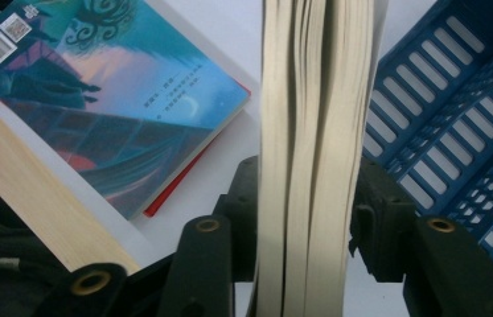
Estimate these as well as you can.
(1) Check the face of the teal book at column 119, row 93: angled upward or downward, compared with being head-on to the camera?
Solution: Upward
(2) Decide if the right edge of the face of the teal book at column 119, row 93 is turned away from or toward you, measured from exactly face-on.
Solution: Toward me
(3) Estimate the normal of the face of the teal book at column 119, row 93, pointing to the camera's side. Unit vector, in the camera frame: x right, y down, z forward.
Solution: [-0.08, -0.11, -0.99]
